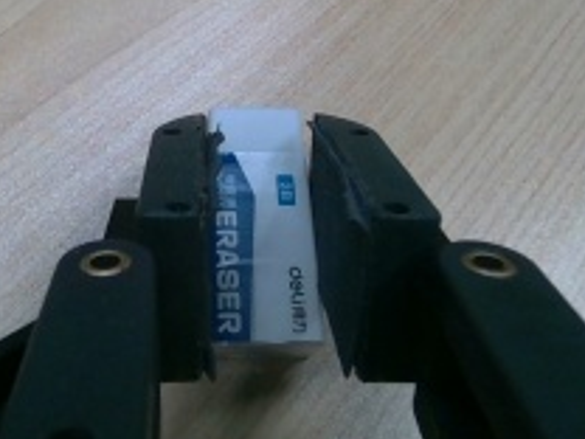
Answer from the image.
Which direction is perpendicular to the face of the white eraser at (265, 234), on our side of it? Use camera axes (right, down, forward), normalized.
(0.19, -0.42, -0.89)
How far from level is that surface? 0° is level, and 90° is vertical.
2 degrees
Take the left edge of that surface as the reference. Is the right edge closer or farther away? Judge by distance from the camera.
farther away
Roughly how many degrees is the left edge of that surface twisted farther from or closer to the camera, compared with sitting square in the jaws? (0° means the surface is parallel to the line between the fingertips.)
3 degrees closer
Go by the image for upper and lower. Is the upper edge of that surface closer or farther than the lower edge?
farther
